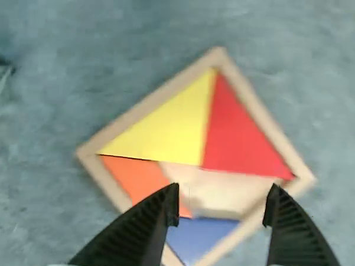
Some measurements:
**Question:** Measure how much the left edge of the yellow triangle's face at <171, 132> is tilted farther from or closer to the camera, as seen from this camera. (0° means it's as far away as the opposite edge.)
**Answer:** 0 degrees

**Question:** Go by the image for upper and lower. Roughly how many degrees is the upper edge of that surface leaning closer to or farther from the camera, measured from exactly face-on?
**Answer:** 2 degrees farther

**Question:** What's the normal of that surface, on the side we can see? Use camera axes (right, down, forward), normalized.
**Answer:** x=0.02, y=-0.03, z=-1.00

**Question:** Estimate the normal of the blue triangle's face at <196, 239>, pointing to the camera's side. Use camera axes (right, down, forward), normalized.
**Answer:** x=0.03, y=-0.03, z=-1.00

